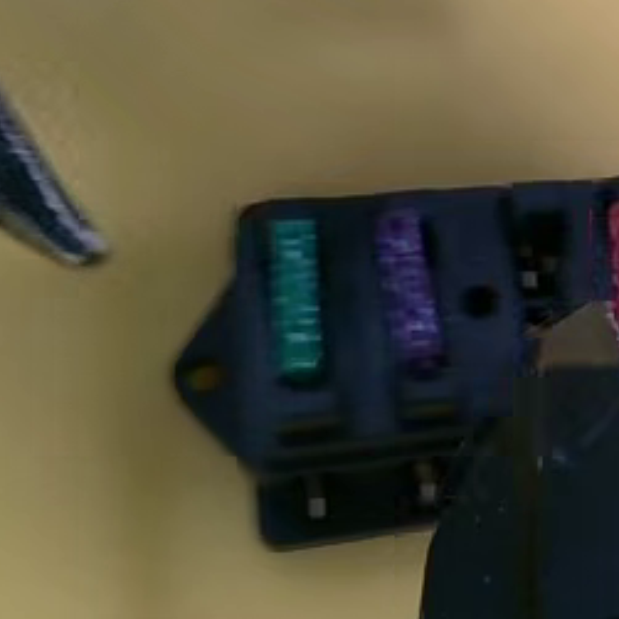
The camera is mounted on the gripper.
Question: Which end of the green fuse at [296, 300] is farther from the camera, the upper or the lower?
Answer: The upper end.

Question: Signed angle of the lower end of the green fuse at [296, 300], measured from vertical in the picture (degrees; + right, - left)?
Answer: 3

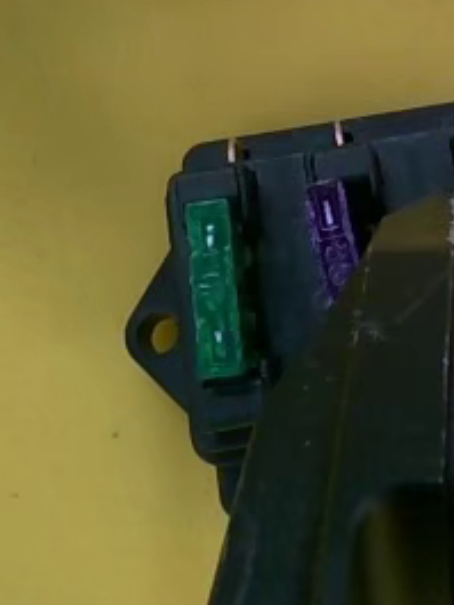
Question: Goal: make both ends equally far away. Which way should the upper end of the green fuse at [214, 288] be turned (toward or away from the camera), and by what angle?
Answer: Turn it toward the camera by 6 degrees.

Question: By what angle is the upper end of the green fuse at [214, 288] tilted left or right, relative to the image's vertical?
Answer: Left by 5 degrees.

